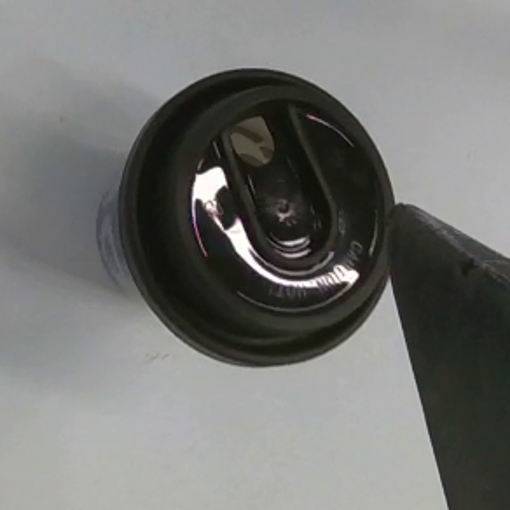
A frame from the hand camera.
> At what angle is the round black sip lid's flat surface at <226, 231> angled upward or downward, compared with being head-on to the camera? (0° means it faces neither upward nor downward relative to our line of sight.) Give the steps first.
Normal (right, down, forward): x=0.42, y=-0.09, z=-0.90
Result: 7° up
